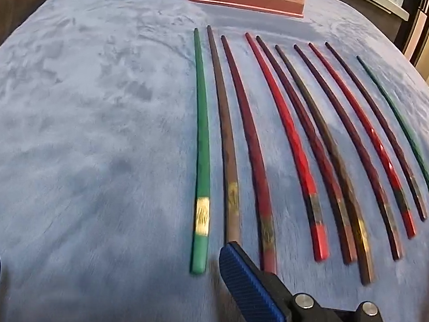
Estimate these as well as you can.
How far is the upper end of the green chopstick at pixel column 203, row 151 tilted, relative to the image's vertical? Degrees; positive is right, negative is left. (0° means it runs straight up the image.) 0
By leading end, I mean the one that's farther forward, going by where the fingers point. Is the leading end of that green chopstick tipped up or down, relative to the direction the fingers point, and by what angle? 40 degrees up
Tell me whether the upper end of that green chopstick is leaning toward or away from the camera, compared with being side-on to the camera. Away
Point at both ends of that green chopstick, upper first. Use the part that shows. column 195, row 28 and column 197, row 275
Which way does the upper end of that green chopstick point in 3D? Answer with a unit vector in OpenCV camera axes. (-0.02, -0.79, 0.61)
